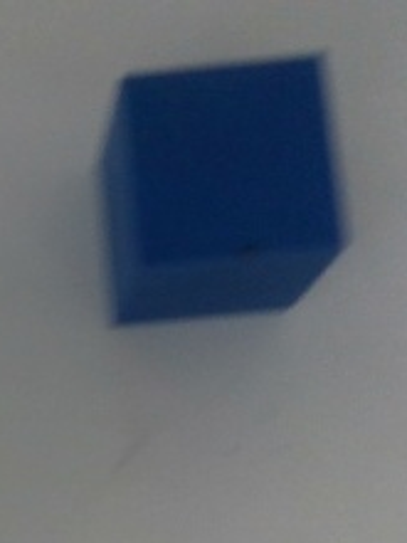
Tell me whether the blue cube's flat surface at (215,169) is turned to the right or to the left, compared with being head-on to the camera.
right
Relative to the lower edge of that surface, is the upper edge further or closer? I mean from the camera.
further
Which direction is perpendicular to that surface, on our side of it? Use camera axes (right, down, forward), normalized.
x=0.15, y=-0.37, z=-0.91
